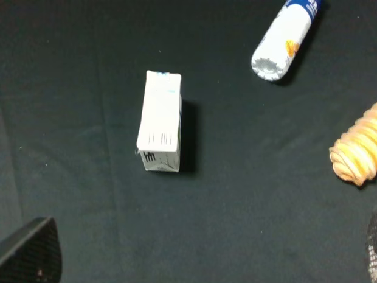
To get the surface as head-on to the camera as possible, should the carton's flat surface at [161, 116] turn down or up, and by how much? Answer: turn it down by 30 degrees
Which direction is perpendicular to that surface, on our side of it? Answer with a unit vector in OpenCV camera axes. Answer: x=-0.01, y=-0.44, z=-0.90
